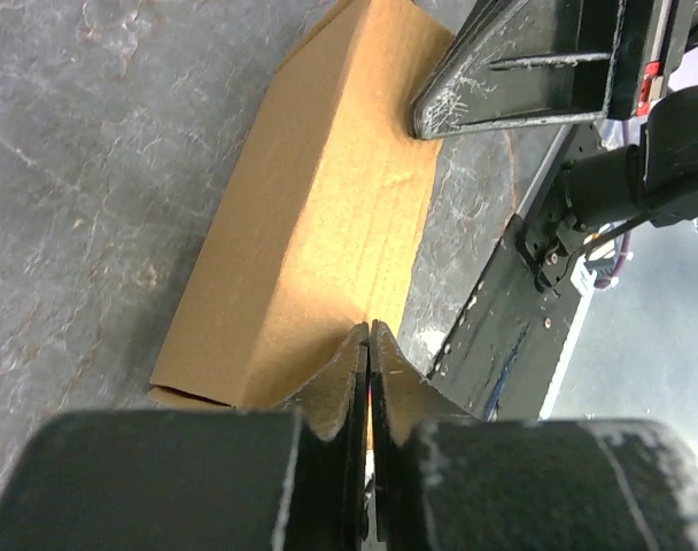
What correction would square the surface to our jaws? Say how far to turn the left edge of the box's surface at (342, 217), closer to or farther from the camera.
Turn it farther from the camera by 33°.
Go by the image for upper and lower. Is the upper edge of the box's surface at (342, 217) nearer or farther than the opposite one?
Farther.
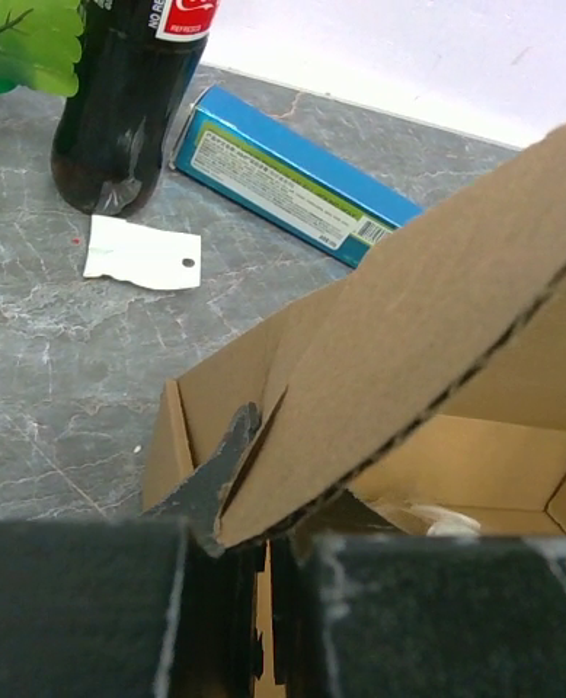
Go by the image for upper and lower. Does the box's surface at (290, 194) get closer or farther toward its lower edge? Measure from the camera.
Farther.
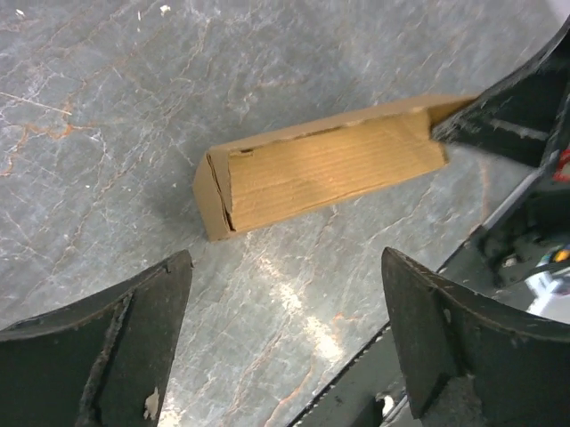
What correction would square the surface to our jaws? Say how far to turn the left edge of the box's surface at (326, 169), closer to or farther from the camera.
Turn it farther from the camera by 18°.
